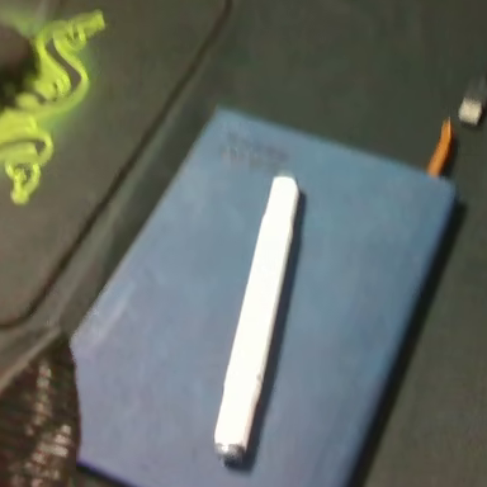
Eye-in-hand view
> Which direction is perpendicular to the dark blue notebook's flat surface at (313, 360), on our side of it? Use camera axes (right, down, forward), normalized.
[-0.19, -0.49, -0.85]
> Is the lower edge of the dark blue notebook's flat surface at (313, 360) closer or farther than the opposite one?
Closer
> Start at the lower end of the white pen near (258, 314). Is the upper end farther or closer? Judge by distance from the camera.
Farther
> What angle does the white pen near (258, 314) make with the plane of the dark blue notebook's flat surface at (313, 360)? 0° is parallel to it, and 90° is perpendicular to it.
2 degrees
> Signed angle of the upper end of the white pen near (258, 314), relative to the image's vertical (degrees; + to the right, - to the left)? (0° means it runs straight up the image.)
12
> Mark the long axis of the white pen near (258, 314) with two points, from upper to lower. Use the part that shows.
(287, 175) and (227, 464)
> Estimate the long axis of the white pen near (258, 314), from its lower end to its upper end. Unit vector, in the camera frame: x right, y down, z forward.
[0.19, -0.85, 0.49]
